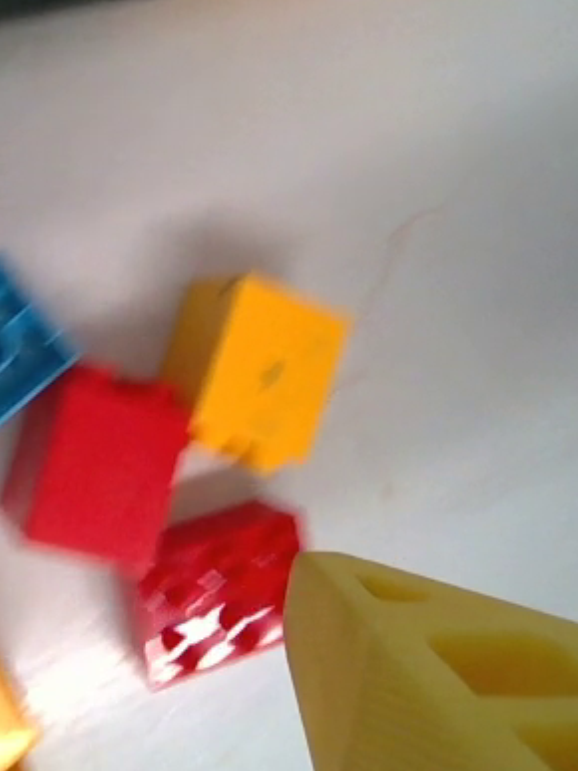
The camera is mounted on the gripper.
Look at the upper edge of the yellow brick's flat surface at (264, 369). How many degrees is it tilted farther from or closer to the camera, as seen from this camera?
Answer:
closer by 3 deg
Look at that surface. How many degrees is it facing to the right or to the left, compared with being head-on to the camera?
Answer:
right by 30 deg
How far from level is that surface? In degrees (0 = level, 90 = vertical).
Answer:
0 deg
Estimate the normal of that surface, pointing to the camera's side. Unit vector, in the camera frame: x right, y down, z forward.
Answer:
x=0.52, y=0.06, z=-0.85
